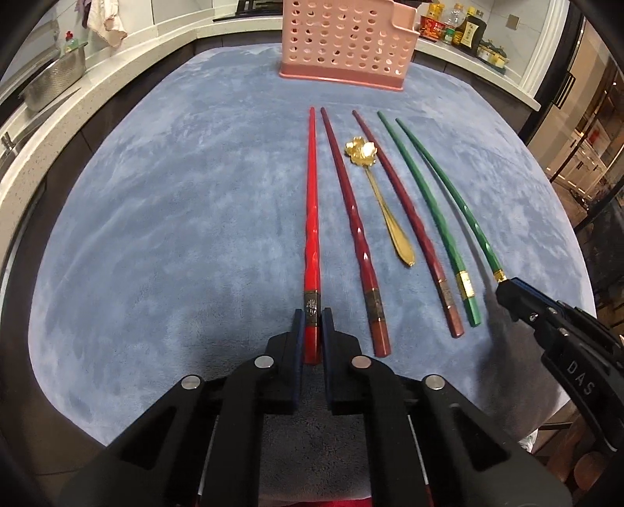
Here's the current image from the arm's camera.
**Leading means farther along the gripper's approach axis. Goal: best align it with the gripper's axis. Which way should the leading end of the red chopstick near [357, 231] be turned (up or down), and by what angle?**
turn it down by 48 deg

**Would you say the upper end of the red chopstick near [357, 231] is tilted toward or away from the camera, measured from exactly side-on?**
away from the camera

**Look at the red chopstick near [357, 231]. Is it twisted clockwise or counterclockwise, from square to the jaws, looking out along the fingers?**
counterclockwise

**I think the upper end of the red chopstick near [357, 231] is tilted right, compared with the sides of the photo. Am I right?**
nope

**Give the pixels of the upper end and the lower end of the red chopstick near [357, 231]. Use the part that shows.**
[322, 107] and [383, 357]

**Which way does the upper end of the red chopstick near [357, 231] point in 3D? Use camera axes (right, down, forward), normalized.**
(-0.12, -0.89, 0.44)

